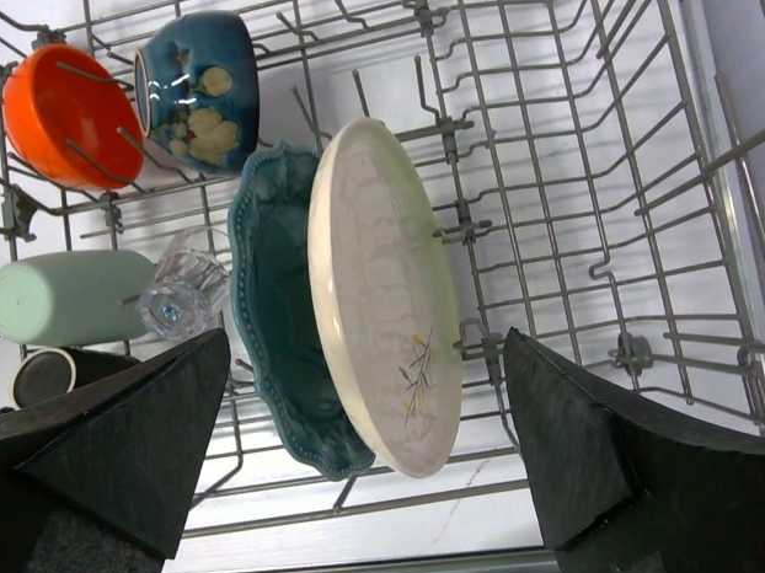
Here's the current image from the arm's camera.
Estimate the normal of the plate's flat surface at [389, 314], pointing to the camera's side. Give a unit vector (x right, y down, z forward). [0.88, -0.19, -0.43]
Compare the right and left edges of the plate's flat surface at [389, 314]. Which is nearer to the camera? left
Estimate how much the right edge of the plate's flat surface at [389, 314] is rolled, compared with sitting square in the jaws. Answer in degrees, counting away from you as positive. 63
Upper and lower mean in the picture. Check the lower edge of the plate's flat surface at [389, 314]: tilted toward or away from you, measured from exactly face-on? toward
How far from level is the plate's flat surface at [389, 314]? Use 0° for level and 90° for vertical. 71 degrees
